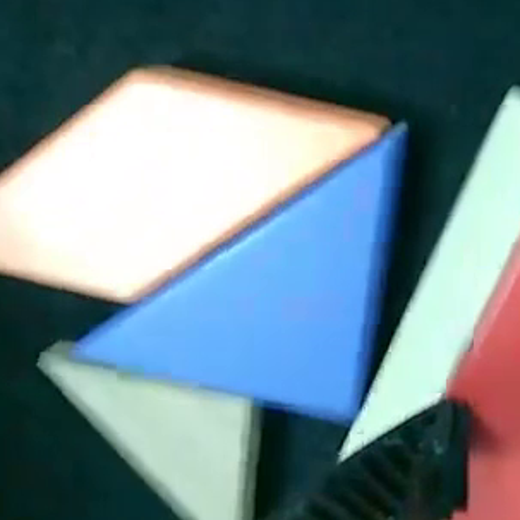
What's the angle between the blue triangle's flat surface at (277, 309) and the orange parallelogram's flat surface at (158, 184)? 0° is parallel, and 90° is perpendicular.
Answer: 1°
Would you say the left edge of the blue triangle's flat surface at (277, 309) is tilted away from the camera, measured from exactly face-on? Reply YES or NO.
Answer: YES
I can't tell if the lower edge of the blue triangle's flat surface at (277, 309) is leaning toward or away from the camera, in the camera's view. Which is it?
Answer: away from the camera
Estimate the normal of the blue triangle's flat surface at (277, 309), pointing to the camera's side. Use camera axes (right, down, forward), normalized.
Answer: (-0.34, 0.36, -0.87)
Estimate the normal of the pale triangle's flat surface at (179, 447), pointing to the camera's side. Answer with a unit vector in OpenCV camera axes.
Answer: (-0.35, 0.33, -0.88)
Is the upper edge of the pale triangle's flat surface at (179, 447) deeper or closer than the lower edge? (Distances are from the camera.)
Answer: closer
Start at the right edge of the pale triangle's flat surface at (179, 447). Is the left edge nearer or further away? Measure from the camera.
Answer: further away
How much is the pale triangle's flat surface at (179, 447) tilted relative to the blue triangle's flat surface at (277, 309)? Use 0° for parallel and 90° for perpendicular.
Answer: 2°
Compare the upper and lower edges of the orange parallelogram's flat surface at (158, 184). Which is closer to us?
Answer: the upper edge
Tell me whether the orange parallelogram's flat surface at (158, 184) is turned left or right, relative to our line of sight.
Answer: left
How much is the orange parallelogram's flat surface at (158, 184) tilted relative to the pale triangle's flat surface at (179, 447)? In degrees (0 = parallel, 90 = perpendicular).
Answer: 3°
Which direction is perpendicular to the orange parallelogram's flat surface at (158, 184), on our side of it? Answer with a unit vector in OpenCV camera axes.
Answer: (-0.34, 0.37, -0.87)
